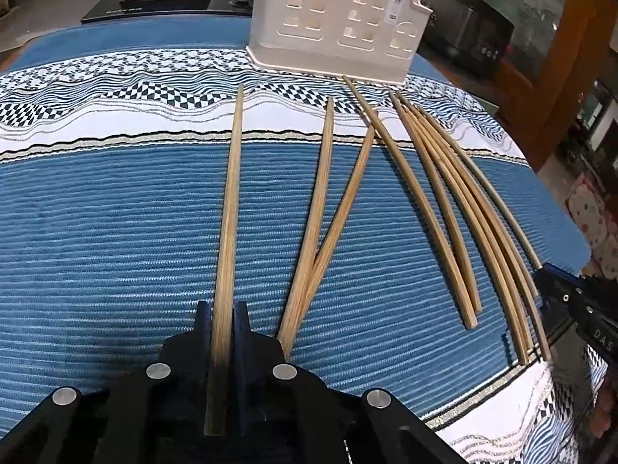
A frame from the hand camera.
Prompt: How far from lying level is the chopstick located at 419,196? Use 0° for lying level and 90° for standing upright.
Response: 0°.

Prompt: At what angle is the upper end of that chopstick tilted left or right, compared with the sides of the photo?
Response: 27° left.

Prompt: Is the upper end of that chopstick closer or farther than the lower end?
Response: Farther.

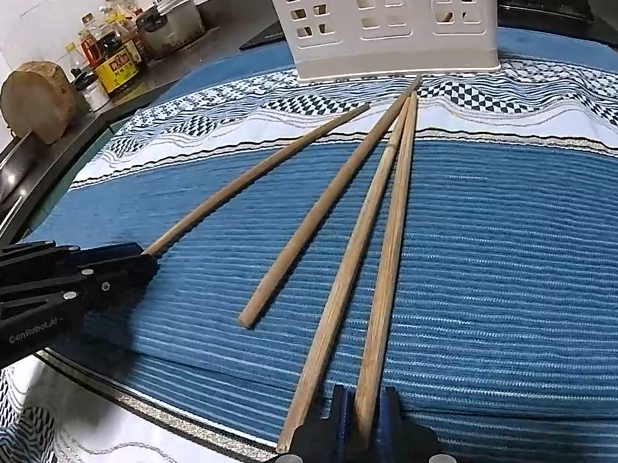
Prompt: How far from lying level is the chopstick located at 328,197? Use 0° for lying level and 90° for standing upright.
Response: 2°.

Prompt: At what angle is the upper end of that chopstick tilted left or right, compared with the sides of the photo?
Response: 36° right.

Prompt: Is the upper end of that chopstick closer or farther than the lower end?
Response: Farther.

